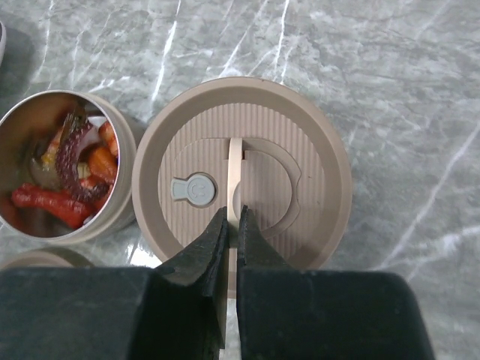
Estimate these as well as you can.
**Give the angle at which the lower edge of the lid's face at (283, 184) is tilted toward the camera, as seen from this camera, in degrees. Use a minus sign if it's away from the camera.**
-6

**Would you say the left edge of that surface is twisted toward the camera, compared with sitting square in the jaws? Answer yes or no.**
No

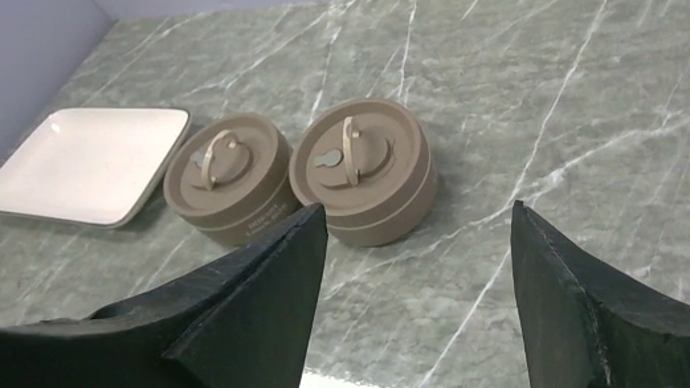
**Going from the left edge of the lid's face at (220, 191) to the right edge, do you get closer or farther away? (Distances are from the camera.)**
Closer

